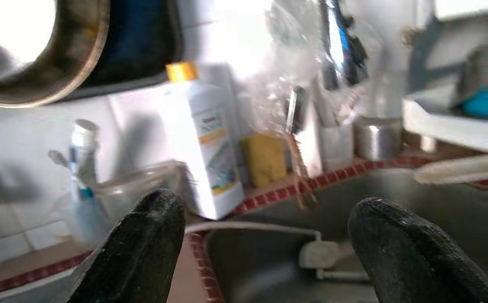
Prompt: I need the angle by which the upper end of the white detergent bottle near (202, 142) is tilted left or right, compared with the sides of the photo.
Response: left by 16 degrees

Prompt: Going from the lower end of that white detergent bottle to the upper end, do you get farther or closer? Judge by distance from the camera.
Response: closer

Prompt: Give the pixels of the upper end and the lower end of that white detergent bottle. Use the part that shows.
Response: (179, 62) and (224, 217)

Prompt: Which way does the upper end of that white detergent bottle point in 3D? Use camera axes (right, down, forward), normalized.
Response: (-0.23, -0.94, -0.24)

